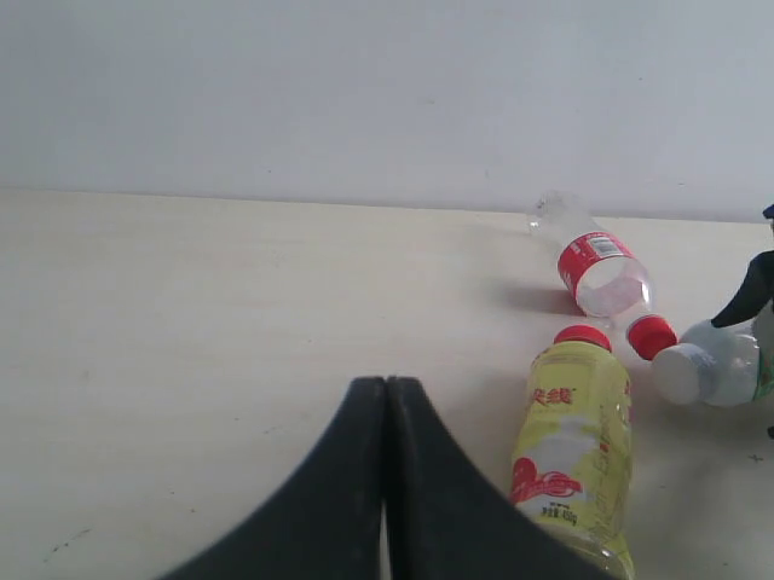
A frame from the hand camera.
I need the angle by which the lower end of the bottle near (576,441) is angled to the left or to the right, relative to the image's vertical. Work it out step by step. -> Ends: lower (567,568); upper (585,325)
Result: 4 degrees left
